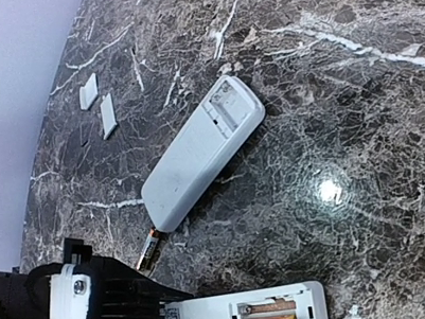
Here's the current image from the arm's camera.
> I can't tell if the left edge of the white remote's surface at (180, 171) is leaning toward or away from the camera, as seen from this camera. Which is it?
Away.
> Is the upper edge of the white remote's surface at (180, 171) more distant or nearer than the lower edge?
More distant.
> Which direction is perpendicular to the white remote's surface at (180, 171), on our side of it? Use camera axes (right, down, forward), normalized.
x=-0.69, y=-0.21, z=-0.70
